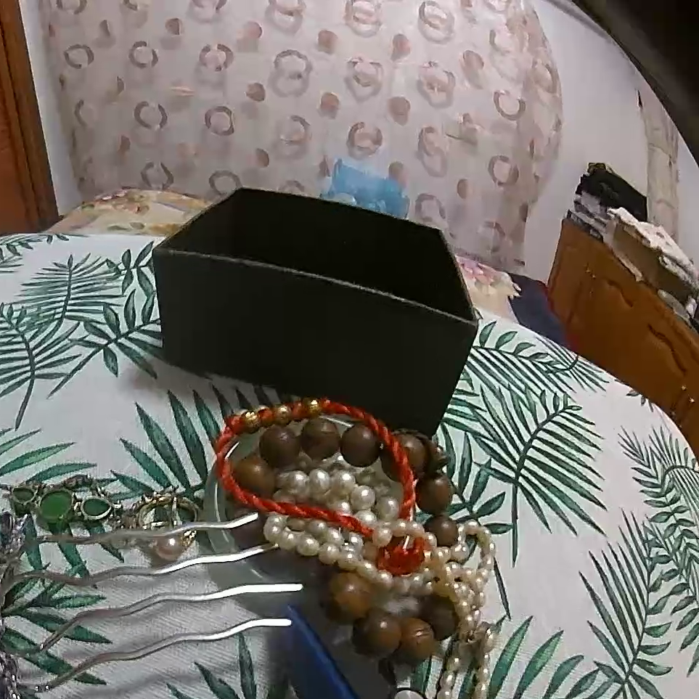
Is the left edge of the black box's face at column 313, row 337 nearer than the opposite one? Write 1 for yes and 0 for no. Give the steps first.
Normal (right, down, forward): x=-0.11, y=0.52, z=-0.85
Result: 0

